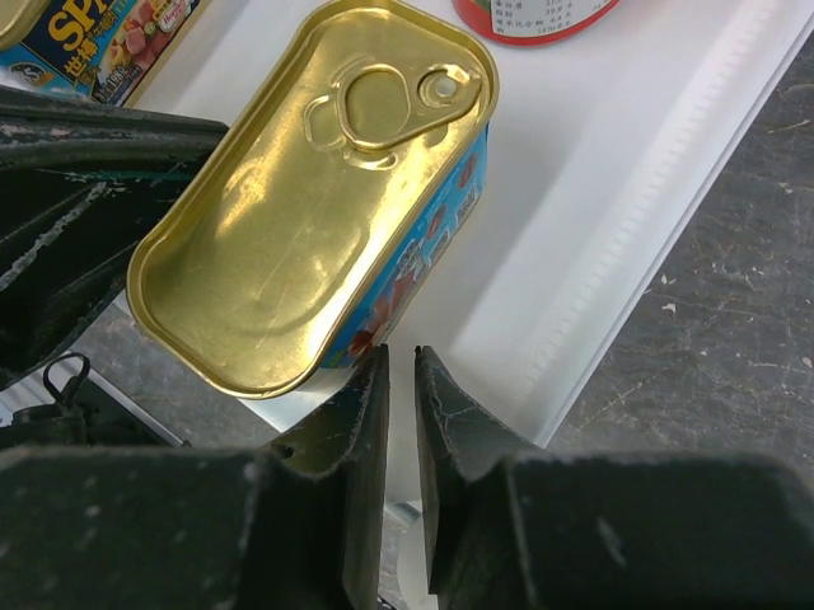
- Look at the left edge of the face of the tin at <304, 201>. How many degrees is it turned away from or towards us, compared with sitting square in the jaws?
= Away by 9°.
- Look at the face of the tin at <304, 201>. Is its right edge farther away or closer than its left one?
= Closer.
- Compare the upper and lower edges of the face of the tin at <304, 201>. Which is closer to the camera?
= Lower.
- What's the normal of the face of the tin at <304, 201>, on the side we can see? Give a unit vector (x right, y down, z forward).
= [-0.15, -0.20, -0.97]
